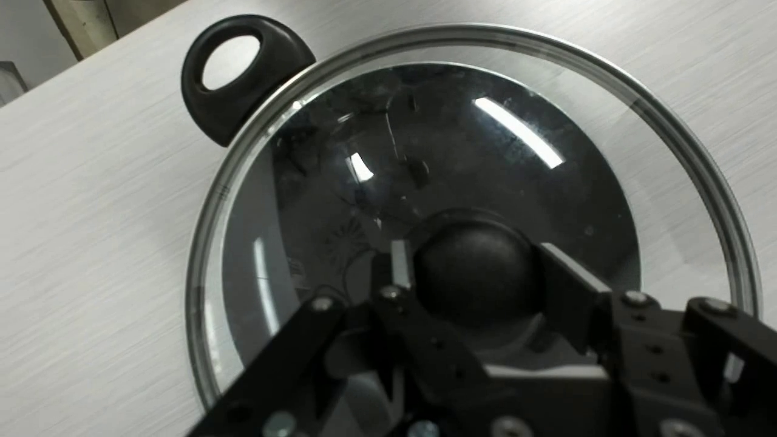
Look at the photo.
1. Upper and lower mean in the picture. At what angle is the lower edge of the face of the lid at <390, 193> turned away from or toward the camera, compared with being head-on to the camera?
11° toward
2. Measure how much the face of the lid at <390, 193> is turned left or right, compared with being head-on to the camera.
4° left
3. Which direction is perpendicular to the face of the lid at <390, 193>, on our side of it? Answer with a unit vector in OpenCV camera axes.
x=-0.07, y=-0.14, z=-0.99
